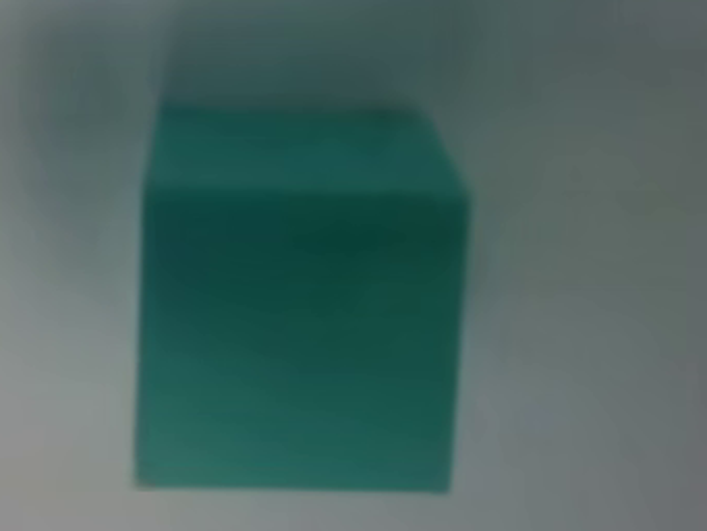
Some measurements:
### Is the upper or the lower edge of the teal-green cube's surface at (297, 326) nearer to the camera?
the upper edge

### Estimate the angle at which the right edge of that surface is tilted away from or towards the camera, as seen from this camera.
5 degrees away from the camera

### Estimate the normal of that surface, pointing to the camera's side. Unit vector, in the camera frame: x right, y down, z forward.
x=0.12, y=0.22, z=-0.97

